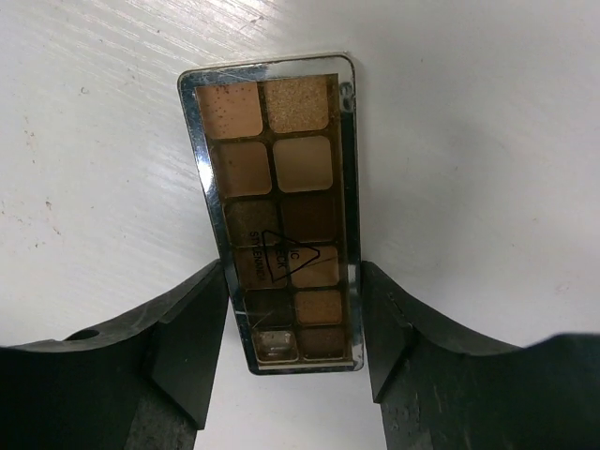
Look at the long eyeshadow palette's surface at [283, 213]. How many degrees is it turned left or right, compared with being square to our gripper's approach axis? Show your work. Normal (right, down, forward): (-0.04, 0.46, -0.89)
Fingers: (0.02, -0.77, 0.64)
Result: 1 degree left
